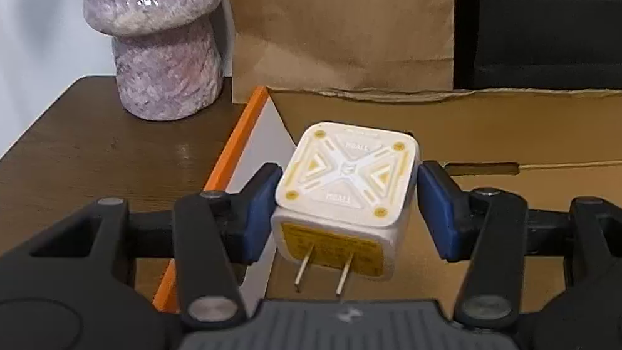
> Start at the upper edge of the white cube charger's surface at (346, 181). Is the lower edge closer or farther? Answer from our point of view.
closer
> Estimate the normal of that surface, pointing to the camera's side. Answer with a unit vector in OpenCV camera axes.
[-0.10, -0.64, -0.76]
